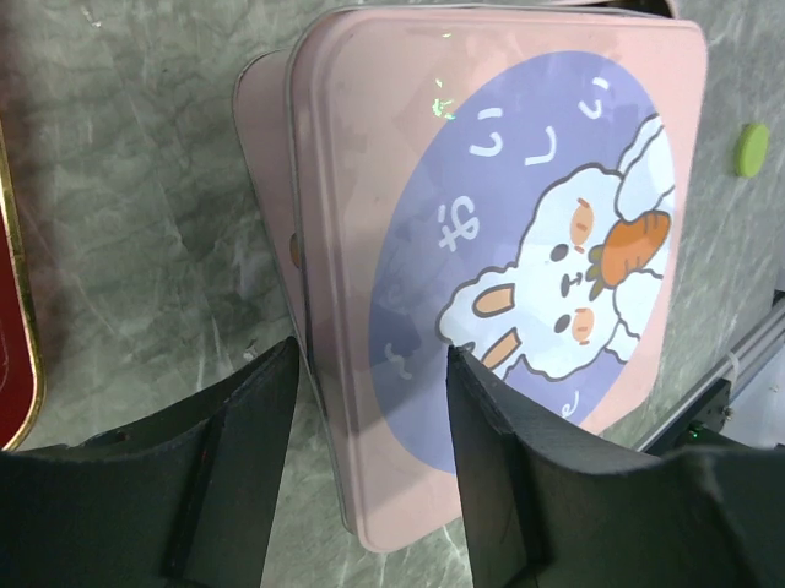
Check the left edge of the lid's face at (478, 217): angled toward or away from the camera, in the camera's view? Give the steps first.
Normal (right, down, forward): x=0.53, y=0.30, z=-0.79
Result: toward the camera

